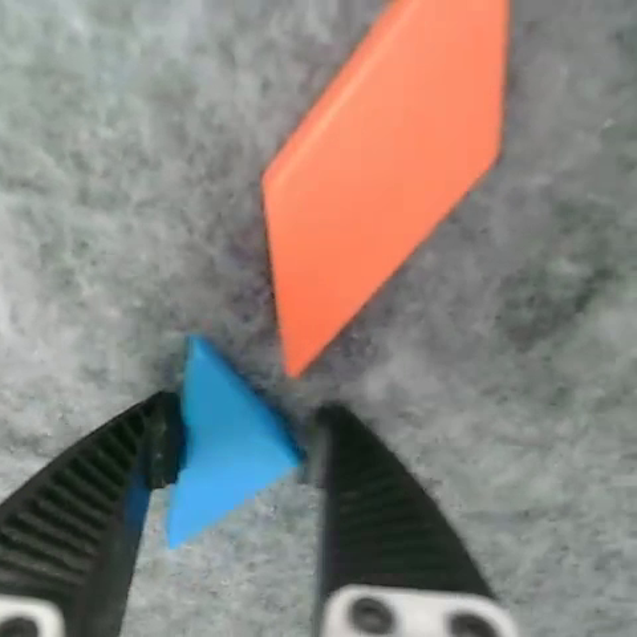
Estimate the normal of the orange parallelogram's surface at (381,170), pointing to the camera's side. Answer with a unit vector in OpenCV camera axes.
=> (0.15, 0.46, -0.88)
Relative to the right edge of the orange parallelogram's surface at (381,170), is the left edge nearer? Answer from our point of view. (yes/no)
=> Yes
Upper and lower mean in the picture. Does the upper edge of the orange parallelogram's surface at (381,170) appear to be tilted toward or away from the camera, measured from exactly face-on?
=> Toward the camera
